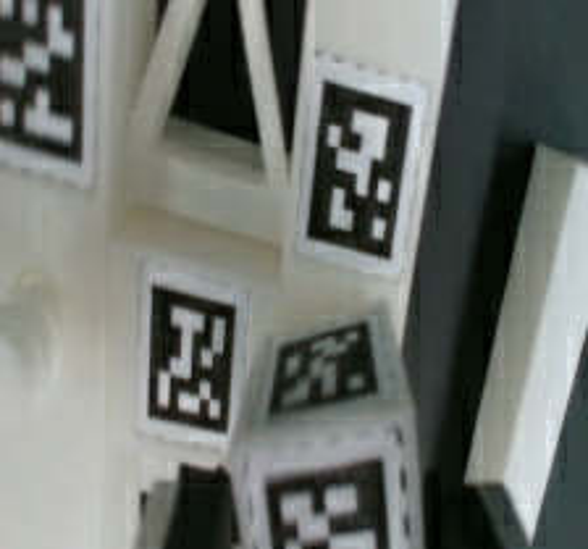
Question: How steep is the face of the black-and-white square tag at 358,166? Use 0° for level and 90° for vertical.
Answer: 1 degree

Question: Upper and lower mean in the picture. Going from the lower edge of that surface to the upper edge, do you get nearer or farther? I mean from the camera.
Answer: nearer

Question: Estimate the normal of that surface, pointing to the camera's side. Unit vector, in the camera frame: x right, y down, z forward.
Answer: (-0.02, 0.32, -0.95)

